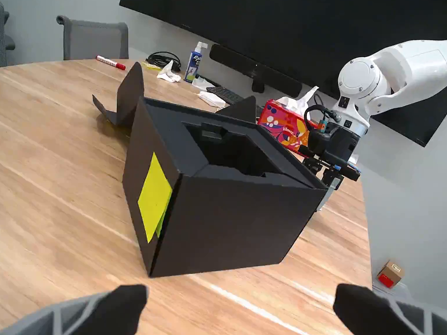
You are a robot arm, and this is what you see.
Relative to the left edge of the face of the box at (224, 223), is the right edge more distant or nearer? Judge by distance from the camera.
More distant.

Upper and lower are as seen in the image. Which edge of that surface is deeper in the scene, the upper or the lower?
Lower.

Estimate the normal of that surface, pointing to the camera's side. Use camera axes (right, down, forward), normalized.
x=0.38, y=0.52, z=-0.76

